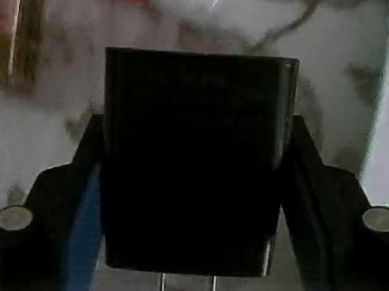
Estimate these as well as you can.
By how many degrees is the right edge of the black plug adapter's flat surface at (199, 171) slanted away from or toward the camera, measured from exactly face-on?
toward by 1°

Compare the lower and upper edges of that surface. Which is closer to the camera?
upper

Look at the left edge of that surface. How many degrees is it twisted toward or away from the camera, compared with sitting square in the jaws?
away by 2°

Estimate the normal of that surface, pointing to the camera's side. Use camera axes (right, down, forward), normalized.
x=-0.02, y=0.37, z=-0.93

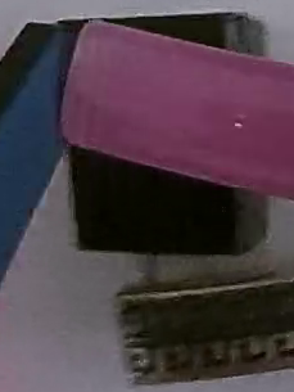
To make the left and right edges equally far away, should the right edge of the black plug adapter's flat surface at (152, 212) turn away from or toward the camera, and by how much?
turn it away from the camera by 20°

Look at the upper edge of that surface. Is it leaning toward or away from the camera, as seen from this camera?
toward

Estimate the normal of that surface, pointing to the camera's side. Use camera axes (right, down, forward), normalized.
x=-0.33, y=0.25, z=-0.91

